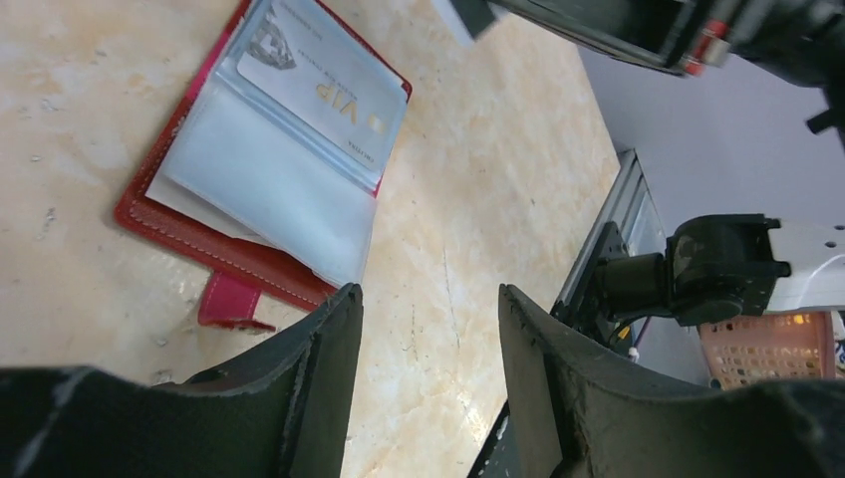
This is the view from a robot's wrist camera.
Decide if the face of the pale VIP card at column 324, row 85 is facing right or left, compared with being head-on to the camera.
right

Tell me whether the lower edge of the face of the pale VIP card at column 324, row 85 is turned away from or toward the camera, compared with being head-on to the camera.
toward

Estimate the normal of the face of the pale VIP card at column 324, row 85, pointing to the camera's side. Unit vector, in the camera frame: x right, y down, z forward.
(0.73, -0.15, -0.67)

